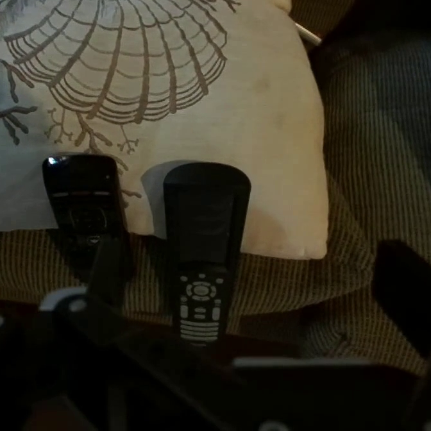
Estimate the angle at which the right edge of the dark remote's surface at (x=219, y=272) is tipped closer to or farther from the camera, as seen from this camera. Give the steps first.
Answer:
Normal (right, down, forward): [-0.02, 0.69, -0.72]
Result: Closer by 2 degrees.
